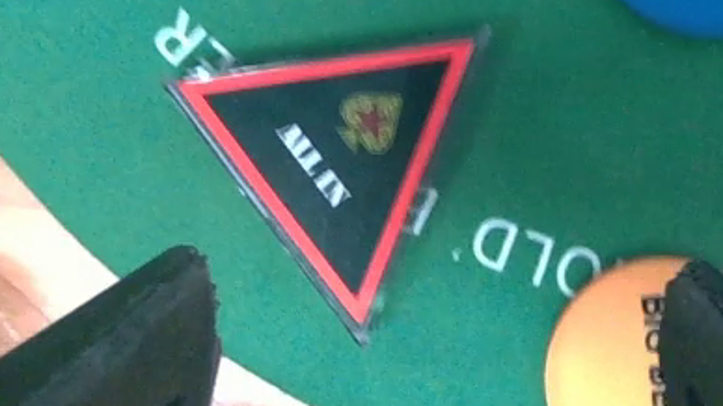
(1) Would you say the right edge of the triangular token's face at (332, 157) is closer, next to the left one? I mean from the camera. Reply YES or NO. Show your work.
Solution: Normal (right, down, forward): x=-0.11, y=0.20, z=-0.97
Result: YES
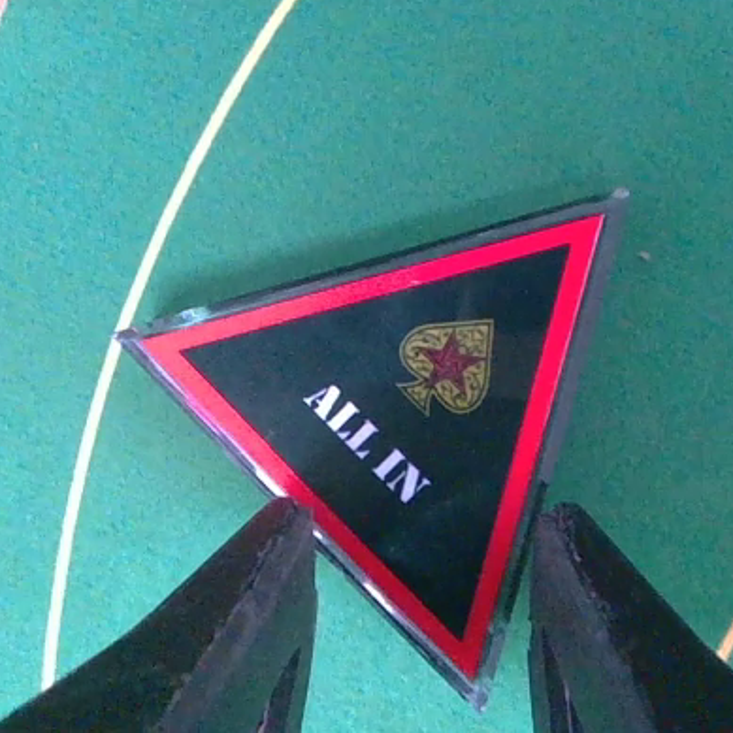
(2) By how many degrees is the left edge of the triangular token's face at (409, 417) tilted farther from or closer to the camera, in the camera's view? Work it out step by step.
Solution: Normal (right, down, forward): x=-0.18, y=0.14, z=-0.97
Result: Farther by 7 degrees
